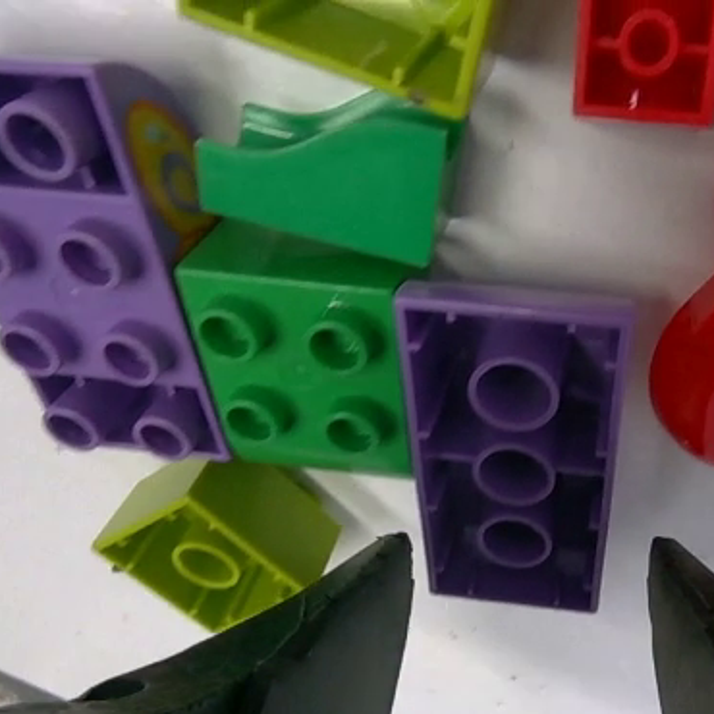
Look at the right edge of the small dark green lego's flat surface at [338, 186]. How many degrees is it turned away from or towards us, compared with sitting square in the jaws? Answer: 6° towards us
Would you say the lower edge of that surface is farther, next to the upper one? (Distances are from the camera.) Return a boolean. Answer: true
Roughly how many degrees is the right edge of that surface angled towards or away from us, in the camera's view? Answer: 21° towards us
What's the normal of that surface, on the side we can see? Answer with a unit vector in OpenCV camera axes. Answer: x=-0.31, y=0.53, z=-0.79
